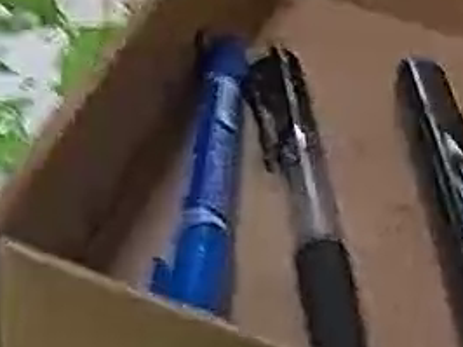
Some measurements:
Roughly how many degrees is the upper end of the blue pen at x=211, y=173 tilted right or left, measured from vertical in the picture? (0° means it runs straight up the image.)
right by 7 degrees

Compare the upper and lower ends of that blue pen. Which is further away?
upper

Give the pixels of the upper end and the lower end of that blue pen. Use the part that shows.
x=229, y=36 and x=193, y=312

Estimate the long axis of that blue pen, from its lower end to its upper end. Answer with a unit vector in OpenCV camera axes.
[0.06, -0.57, 0.82]

